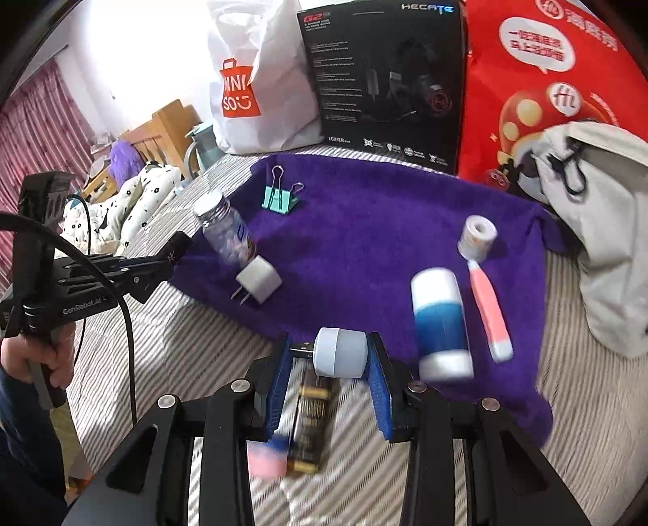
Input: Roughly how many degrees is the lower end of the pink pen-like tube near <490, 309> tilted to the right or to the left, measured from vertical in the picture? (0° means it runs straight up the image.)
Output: right by 19 deg
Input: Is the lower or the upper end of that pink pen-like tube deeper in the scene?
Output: upper
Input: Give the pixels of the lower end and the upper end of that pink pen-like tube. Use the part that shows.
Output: <505, 361> and <471, 259>
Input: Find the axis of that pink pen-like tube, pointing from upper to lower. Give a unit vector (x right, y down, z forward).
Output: [0.00, 0.77, -0.64]
